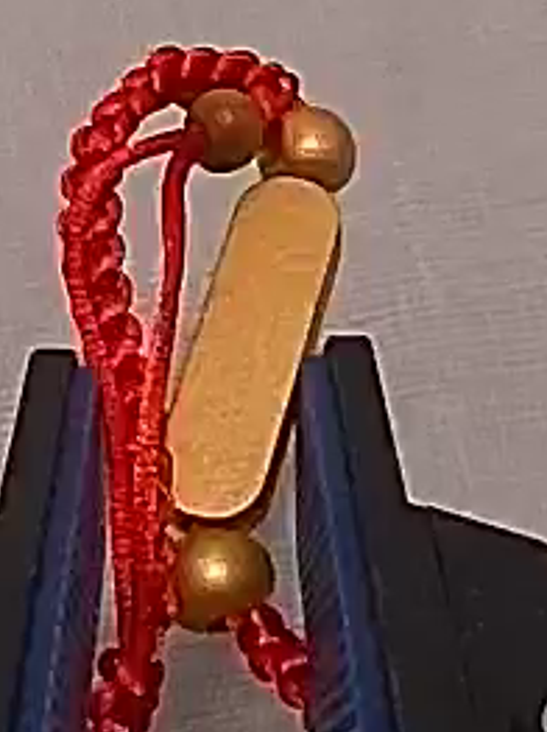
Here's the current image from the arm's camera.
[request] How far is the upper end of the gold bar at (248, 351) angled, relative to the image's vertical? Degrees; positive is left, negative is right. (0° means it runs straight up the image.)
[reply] -15
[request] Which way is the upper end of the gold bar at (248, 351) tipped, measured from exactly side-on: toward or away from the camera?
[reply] away
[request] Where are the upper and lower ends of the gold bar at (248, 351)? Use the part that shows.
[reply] (295, 176) and (200, 524)
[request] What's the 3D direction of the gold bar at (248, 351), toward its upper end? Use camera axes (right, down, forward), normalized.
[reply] x=0.22, y=-0.84, z=0.49
